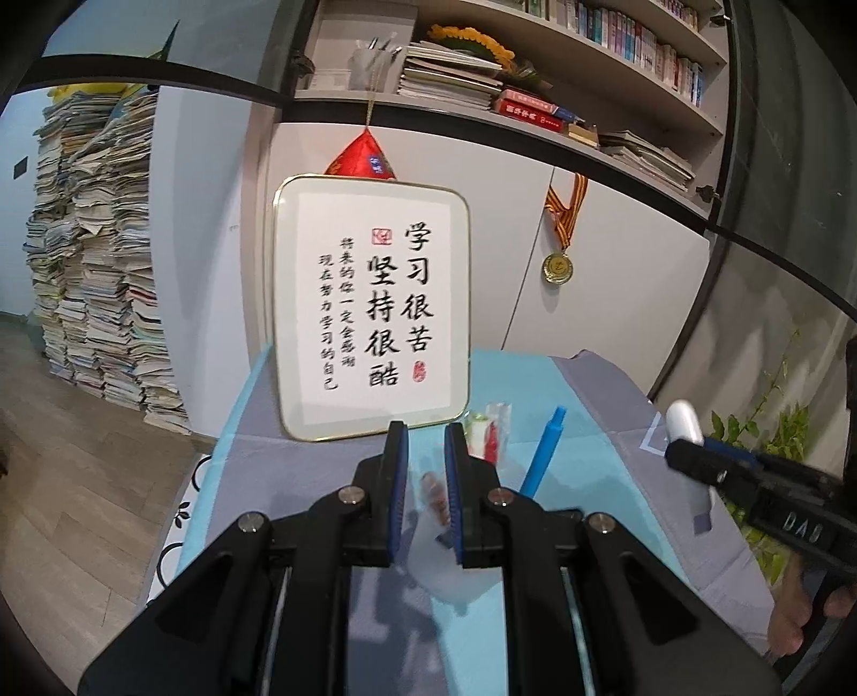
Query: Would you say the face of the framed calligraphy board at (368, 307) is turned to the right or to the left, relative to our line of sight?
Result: To the right
